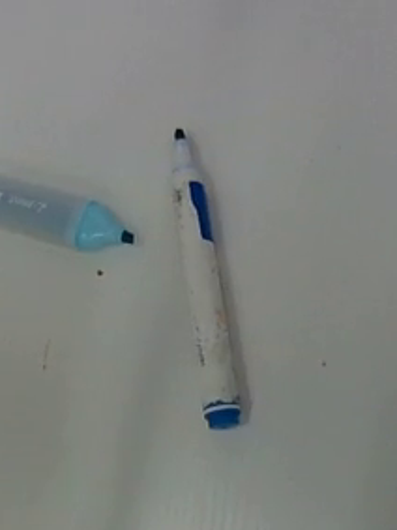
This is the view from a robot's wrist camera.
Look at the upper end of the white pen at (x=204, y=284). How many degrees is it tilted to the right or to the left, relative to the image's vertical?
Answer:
9 degrees left.
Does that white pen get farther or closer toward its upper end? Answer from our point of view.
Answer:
Farther.
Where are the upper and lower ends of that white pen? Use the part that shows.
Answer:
(x=179, y=129) and (x=227, y=428)
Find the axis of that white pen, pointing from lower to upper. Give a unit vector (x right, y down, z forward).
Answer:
[-0.15, -0.90, 0.42]
